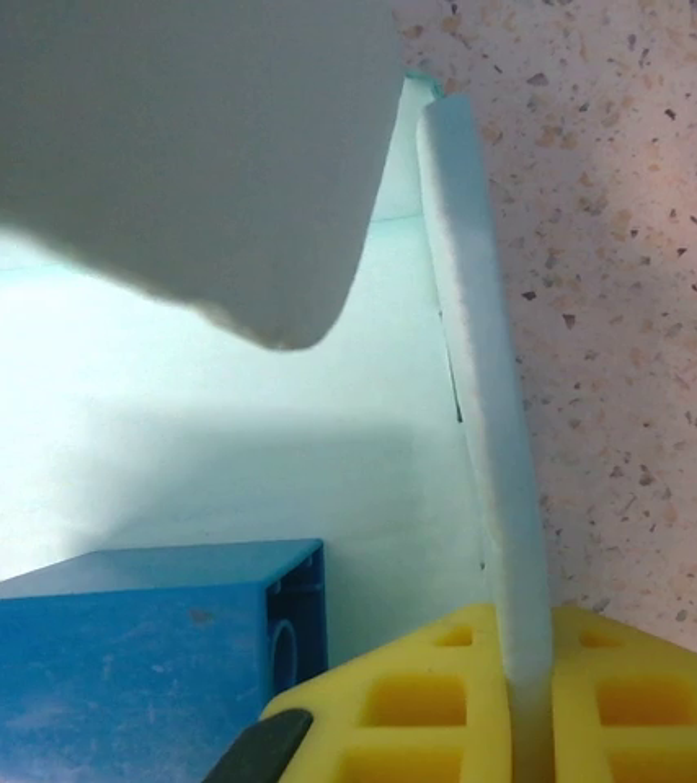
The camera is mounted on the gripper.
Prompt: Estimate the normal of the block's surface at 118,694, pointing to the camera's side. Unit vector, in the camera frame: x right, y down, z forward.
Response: x=-0.21, y=0.05, z=-0.98

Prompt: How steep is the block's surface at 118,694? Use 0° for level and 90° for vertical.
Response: 5 degrees

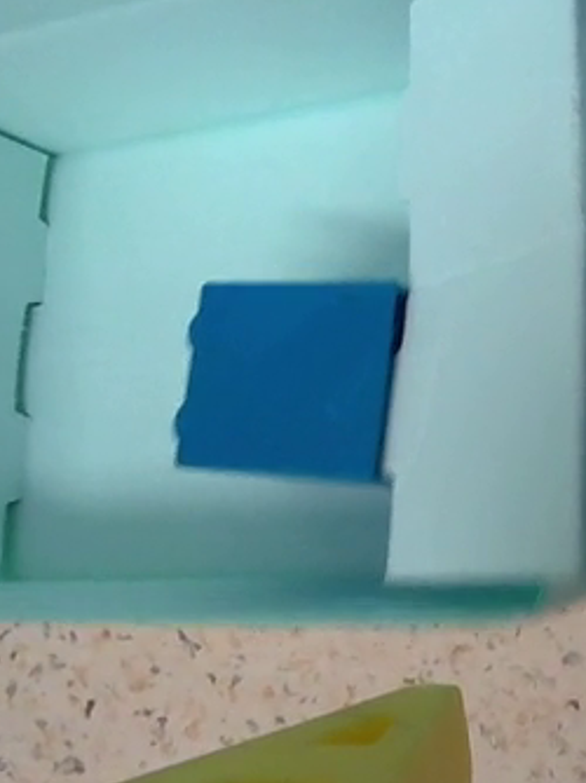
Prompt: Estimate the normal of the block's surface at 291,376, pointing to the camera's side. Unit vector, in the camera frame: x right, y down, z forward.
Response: x=-0.57, y=-0.16, z=-0.80

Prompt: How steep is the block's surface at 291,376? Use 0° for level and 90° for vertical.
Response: 2 degrees

